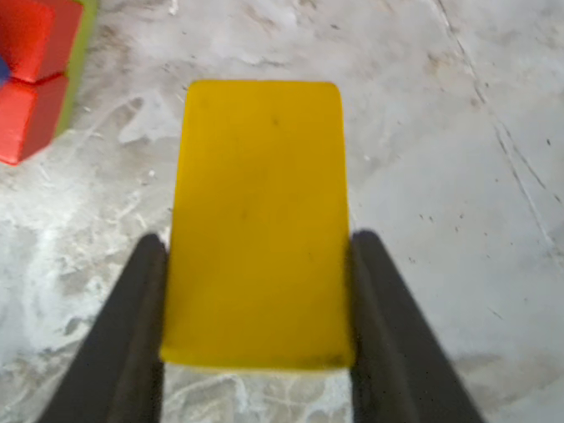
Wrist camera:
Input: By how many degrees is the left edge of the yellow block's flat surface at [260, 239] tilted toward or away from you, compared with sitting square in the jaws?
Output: 0 deg
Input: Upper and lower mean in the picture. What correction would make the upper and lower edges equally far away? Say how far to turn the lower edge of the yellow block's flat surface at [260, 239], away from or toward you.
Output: turn it away from me by 12 deg
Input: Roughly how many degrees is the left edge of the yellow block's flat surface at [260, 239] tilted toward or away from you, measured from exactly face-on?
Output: 0 deg
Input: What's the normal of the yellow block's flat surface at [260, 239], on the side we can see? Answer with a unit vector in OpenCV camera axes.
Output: [0.03, -0.25, -0.97]
